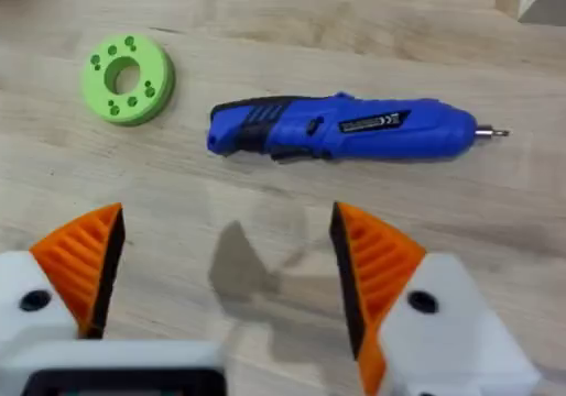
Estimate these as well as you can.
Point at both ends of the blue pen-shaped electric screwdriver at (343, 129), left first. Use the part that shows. (207, 126) and (508, 132)
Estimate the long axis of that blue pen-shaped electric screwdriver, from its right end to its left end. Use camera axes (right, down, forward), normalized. (-0.99, -0.06, 0.11)
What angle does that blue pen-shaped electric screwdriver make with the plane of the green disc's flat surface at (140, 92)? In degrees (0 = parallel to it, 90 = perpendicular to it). 2°
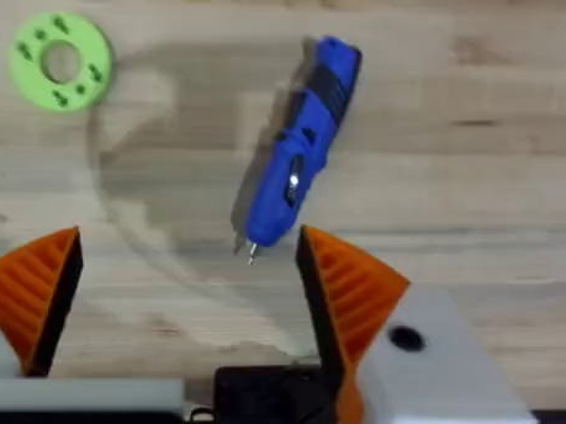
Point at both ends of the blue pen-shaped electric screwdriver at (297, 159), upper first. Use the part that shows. (349, 42) and (250, 263)
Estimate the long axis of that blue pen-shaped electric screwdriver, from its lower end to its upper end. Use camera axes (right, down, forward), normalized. (0.40, -0.91, -0.04)
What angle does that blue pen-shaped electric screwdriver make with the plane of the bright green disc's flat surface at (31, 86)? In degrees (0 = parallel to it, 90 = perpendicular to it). 3°
